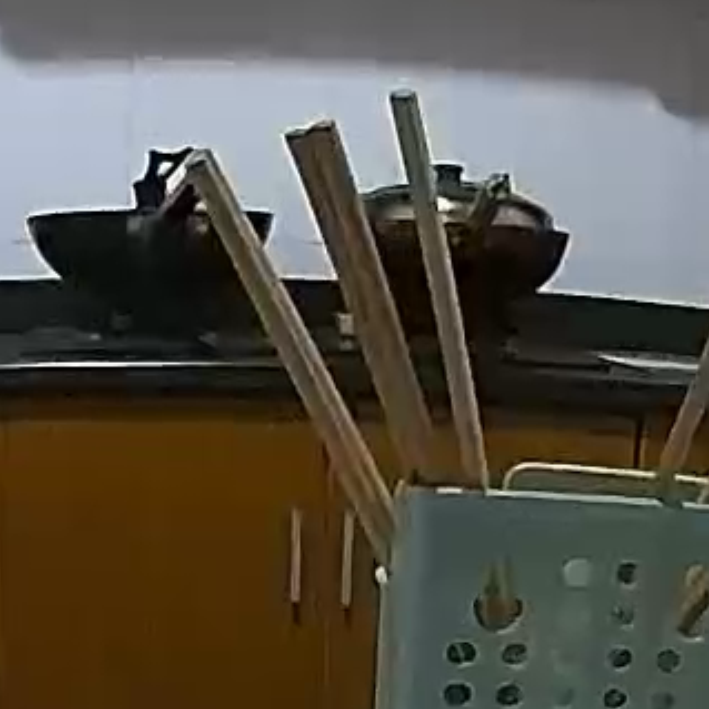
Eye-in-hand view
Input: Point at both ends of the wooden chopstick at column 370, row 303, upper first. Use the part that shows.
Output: column 308, row 125 and column 427, row 483
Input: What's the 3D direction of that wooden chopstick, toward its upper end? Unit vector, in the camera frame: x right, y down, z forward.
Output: [-0.28, -0.88, -0.39]
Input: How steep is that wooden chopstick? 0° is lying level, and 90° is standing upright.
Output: 61°
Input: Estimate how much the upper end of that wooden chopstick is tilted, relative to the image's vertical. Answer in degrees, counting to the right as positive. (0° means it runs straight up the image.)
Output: -18
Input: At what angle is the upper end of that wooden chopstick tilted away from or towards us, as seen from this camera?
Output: towards us by 22°
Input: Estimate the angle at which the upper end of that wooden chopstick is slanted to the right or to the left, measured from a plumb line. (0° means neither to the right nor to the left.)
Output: to the left by 20°
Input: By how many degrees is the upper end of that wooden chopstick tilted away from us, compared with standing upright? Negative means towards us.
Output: -23
